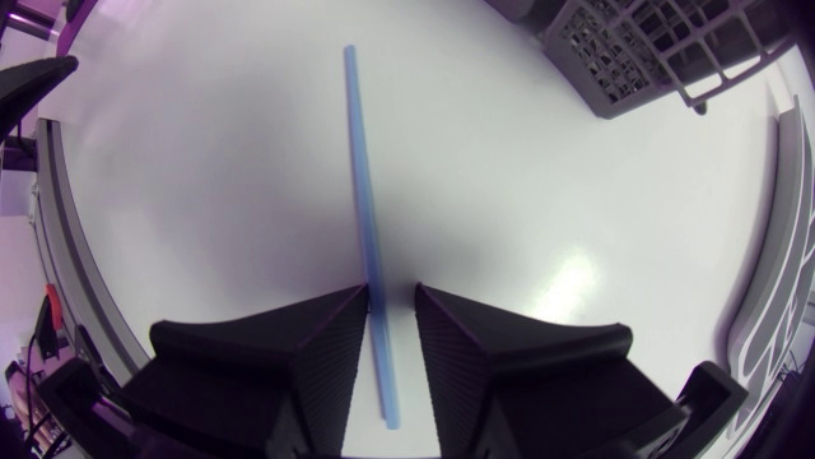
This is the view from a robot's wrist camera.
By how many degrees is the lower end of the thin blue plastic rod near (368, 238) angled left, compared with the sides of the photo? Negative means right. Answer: -7
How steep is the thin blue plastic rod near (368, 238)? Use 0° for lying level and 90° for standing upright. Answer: 1 degree
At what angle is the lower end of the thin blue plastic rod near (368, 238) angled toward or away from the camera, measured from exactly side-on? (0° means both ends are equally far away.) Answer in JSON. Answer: {"direction": "away", "degrees": 7}
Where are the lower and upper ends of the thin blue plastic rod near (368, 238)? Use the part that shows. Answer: (395, 429) and (350, 46)
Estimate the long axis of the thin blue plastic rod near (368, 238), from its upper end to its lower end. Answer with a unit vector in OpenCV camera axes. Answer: [0.11, 0.99, 0.06]
